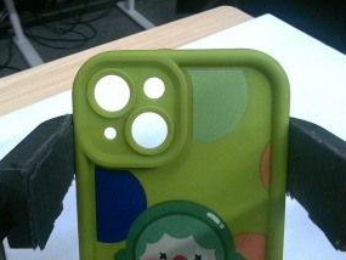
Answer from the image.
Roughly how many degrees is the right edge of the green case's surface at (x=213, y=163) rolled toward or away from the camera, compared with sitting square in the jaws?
away from the camera by 1 degree

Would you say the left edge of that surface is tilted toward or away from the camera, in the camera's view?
toward the camera

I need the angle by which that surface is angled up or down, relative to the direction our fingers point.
up by 19 degrees

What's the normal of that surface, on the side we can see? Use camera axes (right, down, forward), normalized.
(0.10, 0.03, -0.99)

